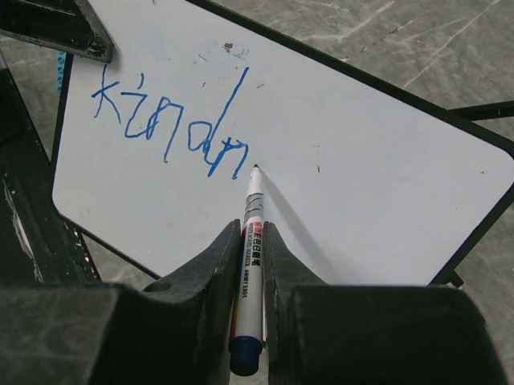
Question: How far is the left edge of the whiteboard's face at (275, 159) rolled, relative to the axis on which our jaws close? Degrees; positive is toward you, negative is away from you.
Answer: -18

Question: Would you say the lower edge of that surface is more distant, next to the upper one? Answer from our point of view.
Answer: Yes.

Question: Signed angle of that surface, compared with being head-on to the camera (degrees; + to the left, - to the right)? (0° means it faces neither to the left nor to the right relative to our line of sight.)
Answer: 17

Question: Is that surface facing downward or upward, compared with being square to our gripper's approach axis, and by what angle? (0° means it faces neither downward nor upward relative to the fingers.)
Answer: 34° up.

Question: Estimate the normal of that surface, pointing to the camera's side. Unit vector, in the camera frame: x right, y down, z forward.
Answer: [-0.35, 0.27, -0.90]

